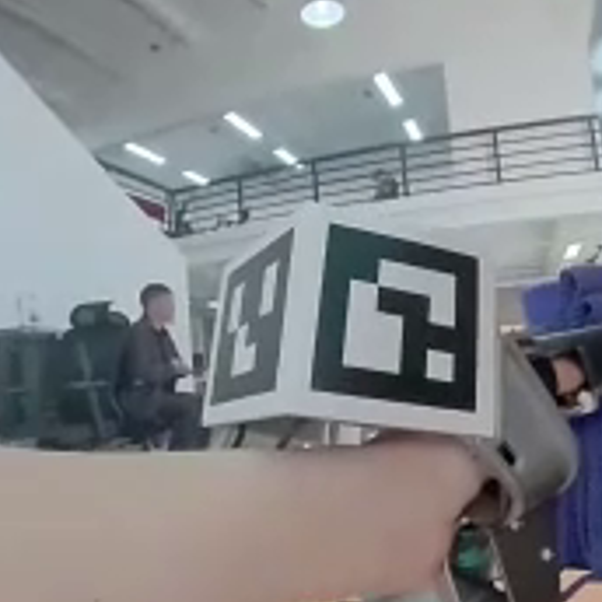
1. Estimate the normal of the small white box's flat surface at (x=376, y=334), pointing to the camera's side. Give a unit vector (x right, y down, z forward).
(0.24, -0.30, -0.92)
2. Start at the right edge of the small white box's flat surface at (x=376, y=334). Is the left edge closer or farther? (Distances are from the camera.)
Closer.
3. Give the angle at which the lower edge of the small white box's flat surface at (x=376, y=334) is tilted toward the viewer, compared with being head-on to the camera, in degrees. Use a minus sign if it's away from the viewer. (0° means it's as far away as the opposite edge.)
15
